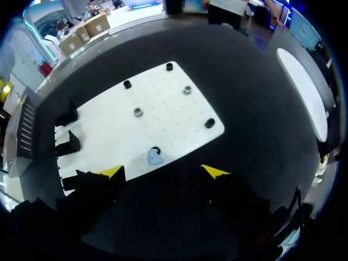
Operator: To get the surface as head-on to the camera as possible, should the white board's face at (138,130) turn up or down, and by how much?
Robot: turn it down by 18°
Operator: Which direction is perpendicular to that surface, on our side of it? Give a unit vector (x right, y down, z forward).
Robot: [0.00, -0.30, -0.95]
